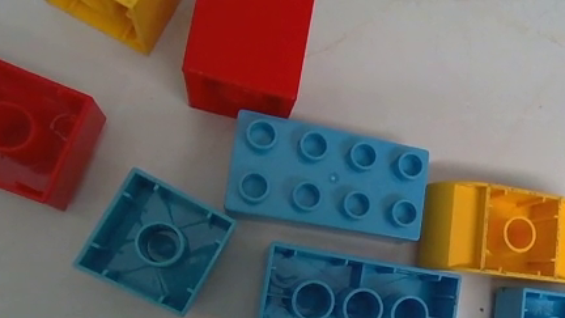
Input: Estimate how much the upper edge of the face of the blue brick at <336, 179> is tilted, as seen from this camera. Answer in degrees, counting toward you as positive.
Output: -12
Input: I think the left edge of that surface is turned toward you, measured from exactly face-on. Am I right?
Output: yes
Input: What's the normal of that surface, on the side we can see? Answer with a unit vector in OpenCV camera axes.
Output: (0.12, -0.24, -0.96)
